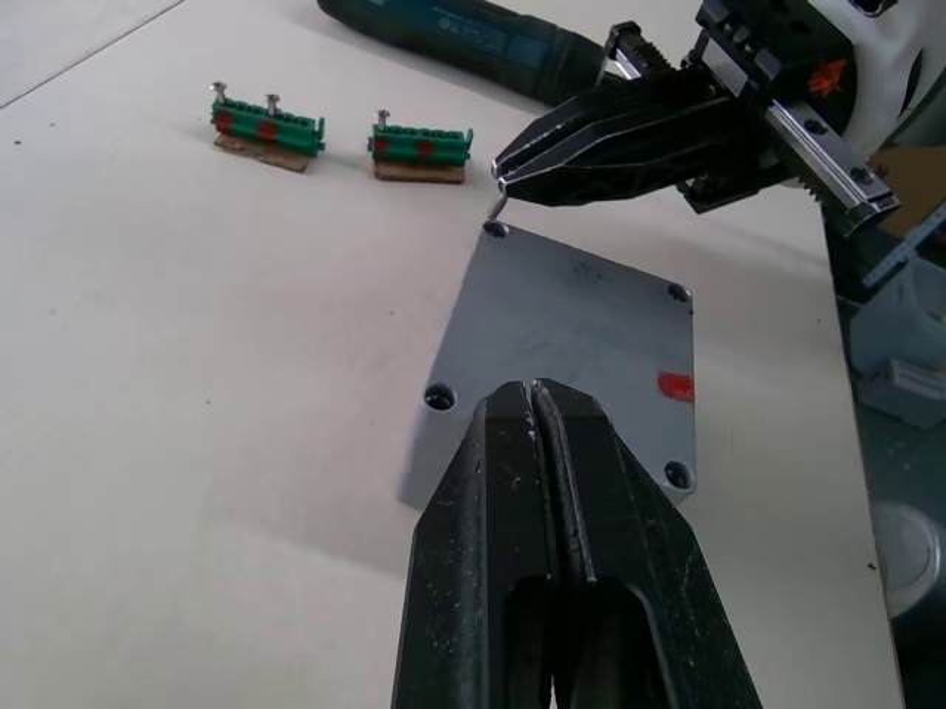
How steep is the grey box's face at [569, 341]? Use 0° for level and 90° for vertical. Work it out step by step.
Normal (right, down, forward): (0.22, -0.55, -0.81)
Up: (0.23, -0.58, -0.78)
Result: 3 degrees
